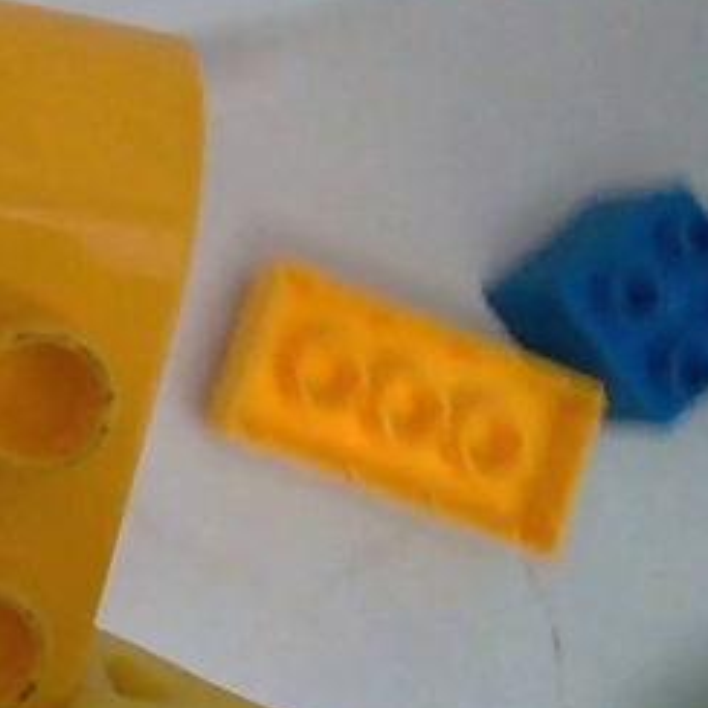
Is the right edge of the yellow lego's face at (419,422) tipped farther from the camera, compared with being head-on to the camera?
yes
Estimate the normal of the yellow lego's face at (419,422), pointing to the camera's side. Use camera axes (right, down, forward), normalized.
(0.50, 0.03, -0.87)
